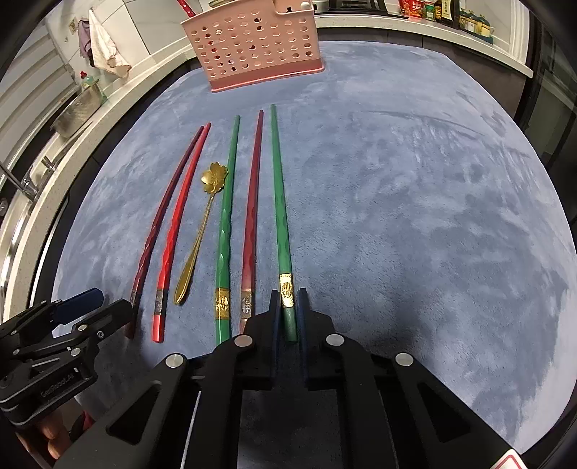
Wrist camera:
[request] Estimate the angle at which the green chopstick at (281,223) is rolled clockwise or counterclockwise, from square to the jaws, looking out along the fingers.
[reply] CCW by 7°
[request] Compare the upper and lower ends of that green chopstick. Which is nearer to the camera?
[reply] lower
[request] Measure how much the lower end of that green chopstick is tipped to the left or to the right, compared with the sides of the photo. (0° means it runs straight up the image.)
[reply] right by 4°
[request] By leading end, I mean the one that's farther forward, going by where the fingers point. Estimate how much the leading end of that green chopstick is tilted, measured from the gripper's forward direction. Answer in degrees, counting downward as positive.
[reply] -47
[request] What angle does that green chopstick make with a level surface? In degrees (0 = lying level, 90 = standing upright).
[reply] 1°
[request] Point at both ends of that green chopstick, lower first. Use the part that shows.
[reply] (291,342) and (273,104)
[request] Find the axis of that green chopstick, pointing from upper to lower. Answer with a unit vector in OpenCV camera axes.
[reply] [0.08, 0.86, -0.50]
